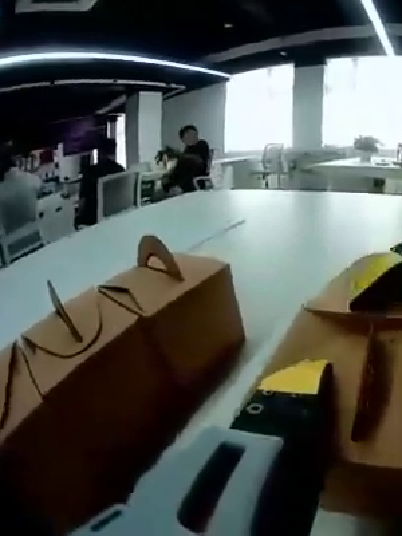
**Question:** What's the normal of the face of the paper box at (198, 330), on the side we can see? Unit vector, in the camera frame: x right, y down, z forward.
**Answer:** (0.67, 0.15, -0.73)

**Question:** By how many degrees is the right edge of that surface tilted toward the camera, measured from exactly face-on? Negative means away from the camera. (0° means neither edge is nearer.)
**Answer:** -44

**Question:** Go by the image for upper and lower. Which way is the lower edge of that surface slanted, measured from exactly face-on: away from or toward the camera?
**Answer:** Away

